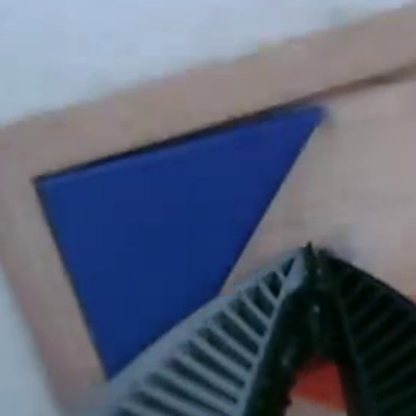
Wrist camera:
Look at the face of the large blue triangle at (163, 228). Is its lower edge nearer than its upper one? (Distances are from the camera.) No.
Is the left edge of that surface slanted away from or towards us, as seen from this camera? Away.
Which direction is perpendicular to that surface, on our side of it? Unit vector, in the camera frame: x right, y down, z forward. x=-0.09, y=0.37, z=-0.93
